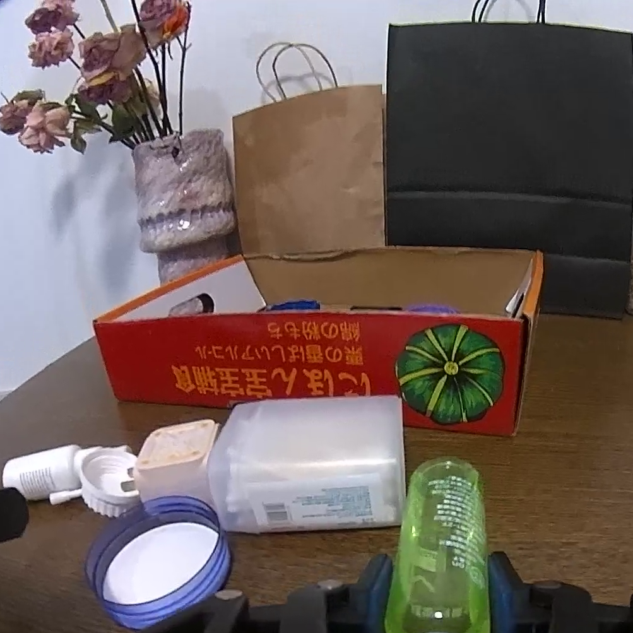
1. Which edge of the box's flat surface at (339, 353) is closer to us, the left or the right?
Right.
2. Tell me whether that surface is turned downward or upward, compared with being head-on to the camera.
Down.
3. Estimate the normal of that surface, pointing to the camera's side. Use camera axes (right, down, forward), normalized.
x=-0.43, y=0.34, z=-0.83
